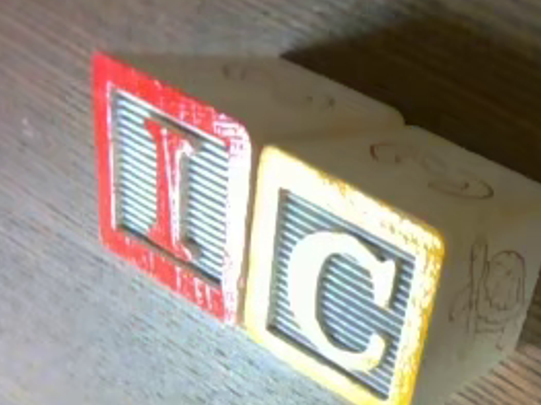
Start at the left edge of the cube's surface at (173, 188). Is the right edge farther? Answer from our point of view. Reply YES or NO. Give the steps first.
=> Normal (right, down, forward): x=-0.74, y=0.19, z=-0.65
Result: NO
